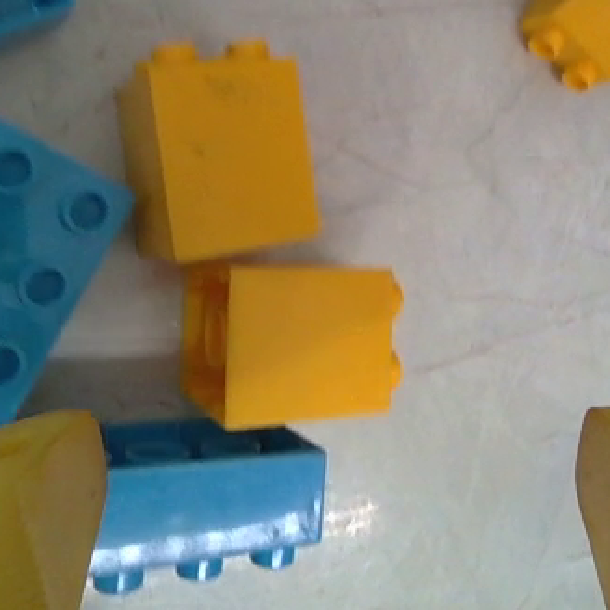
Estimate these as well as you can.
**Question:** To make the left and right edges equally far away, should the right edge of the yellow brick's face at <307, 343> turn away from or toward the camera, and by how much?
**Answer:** turn it toward the camera by 26 degrees

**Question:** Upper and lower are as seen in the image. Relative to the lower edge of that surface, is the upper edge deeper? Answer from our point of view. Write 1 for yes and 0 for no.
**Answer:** 0

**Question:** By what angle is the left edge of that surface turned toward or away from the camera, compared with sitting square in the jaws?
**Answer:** toward by 28 degrees

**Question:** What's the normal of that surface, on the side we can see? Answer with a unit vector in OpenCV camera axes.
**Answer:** (0.43, 0.10, -0.90)

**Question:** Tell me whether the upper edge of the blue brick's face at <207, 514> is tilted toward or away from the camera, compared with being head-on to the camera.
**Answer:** toward

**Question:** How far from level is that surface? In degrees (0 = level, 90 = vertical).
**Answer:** 2 degrees

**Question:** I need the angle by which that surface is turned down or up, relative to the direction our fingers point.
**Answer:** up by 27 degrees

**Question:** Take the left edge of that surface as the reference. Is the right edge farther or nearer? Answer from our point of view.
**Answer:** farther

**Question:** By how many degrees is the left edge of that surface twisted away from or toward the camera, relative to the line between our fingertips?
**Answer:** toward by 28 degrees

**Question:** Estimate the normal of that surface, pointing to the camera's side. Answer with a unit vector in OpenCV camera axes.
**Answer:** (0.43, 0.13, -0.89)

